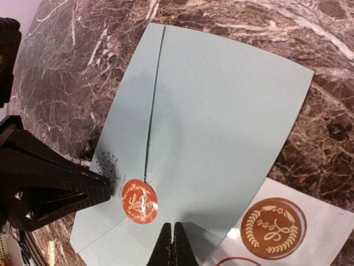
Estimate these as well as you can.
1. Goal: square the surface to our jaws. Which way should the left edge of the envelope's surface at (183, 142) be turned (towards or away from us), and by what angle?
turn it towards us by 29 degrees
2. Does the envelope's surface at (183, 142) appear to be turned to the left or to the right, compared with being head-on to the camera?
left
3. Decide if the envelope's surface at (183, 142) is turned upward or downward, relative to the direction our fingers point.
up
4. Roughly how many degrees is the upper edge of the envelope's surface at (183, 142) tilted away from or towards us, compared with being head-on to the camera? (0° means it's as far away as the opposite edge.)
away by 2 degrees
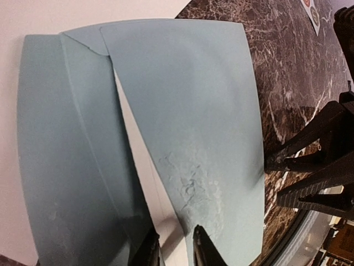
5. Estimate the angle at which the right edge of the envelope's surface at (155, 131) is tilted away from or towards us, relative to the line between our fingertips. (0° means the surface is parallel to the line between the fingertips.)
away by 31 degrees
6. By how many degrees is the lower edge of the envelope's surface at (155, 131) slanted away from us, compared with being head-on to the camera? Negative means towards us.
5
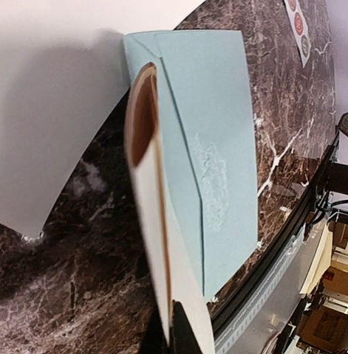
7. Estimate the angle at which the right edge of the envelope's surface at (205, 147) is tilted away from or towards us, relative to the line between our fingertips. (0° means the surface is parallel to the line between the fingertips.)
away by 43 degrees
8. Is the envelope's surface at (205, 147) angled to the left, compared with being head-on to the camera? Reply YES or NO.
NO
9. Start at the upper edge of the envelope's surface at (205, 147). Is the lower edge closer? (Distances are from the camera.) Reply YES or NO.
NO
